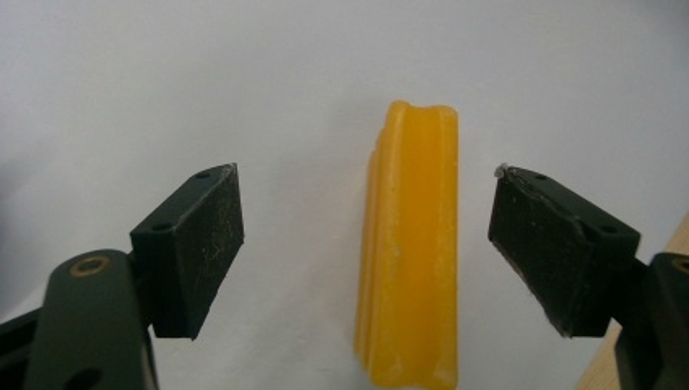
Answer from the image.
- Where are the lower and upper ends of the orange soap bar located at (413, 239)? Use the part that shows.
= (409, 389) and (415, 101)
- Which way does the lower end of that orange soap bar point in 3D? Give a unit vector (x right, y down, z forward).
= (-0.07, 0.96, -0.27)
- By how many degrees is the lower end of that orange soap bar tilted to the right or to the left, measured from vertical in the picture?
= To the left by 1 deg
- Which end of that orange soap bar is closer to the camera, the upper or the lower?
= The lower end
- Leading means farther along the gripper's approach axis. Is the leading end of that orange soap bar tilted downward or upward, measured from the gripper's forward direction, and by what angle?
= Upward by 57 deg
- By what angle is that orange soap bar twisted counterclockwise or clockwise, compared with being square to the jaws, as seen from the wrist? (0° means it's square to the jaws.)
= Clockwise by 5 deg
